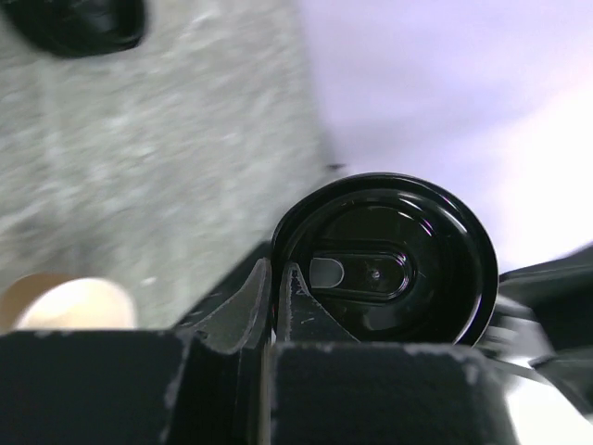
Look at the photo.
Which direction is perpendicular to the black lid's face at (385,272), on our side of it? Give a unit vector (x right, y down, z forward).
x=-0.07, y=0.00, z=-1.00

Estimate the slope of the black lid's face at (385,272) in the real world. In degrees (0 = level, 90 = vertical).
60 degrees

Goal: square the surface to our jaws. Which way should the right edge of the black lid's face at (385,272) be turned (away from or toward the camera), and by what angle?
Turn it 3 degrees away from the camera

